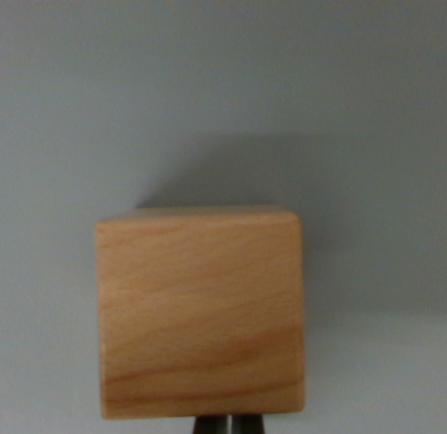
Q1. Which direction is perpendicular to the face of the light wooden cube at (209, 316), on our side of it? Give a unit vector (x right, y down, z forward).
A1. (-0.01, 0.04, -1.00)

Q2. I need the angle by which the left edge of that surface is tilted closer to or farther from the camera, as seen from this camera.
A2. 2° farther.

